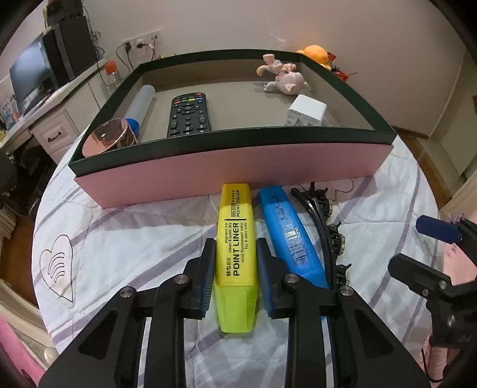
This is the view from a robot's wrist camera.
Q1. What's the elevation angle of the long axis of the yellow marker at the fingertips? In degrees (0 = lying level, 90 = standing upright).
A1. 0°

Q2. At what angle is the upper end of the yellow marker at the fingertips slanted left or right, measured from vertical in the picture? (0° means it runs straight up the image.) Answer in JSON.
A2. {"direction": "left", "degrees": 1}

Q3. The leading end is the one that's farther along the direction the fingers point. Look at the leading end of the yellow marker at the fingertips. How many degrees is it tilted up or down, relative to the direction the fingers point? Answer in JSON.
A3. {"direction": "up", "degrees": 43}

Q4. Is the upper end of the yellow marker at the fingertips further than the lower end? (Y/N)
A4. Y

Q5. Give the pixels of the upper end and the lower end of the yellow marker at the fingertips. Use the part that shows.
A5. (235, 183) and (237, 333)

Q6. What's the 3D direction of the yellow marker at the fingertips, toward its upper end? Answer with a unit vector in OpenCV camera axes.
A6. (-0.02, -0.85, 0.53)

